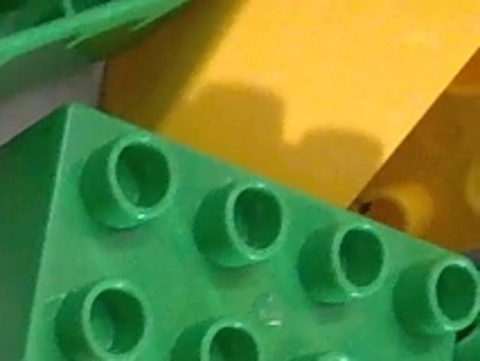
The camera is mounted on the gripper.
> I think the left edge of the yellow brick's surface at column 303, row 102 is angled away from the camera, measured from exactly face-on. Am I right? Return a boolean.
false
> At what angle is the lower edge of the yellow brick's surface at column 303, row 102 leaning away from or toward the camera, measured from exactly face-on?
away by 23°
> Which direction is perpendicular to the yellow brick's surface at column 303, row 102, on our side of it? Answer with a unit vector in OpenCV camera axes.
x=0.49, y=0.38, z=-0.79
